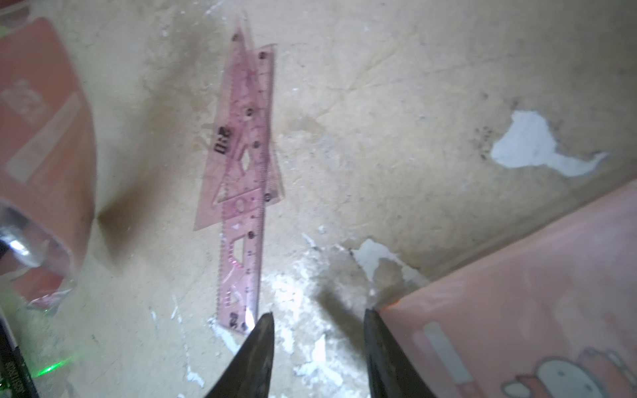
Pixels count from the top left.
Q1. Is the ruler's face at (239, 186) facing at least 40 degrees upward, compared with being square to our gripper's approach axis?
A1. No

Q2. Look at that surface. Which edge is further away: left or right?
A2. The left edge

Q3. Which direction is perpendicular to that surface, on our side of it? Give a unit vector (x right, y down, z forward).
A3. x=-0.39, y=-0.04, z=-0.92

